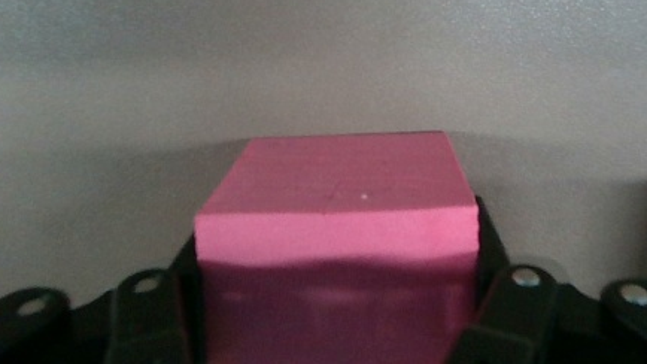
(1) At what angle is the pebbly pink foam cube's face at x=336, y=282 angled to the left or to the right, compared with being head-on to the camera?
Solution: 5° to the left
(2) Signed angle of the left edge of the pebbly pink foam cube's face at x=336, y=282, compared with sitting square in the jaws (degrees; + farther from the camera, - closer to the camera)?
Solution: 0
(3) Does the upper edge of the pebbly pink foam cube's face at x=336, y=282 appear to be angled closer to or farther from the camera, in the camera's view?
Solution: Closer to the camera
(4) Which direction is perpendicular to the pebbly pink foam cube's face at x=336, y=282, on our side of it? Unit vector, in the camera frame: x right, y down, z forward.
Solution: [-0.09, 0.33, -0.94]
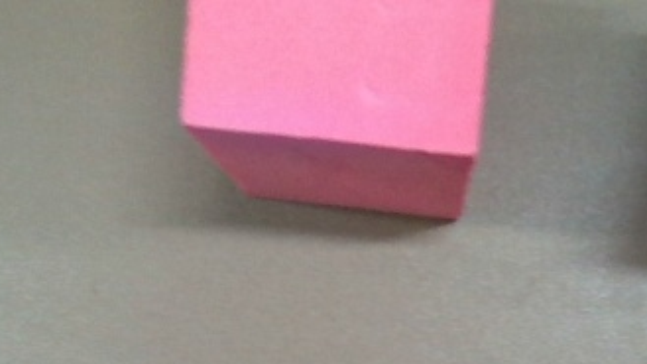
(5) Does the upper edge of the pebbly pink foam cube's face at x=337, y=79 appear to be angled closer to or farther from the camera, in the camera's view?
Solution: Farther from the camera
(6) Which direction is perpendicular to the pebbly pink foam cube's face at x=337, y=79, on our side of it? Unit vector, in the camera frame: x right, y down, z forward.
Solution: [-0.11, -0.20, -0.97]
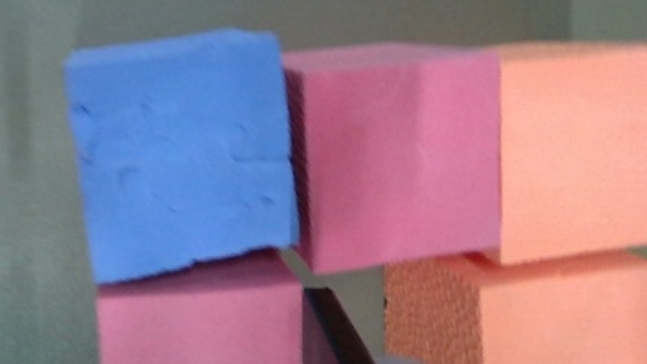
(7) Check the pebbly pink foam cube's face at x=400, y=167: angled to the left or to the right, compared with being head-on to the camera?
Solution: To the right
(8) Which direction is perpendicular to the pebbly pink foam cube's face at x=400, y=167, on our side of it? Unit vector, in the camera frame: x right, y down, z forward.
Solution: [0.36, 0.27, -0.89]
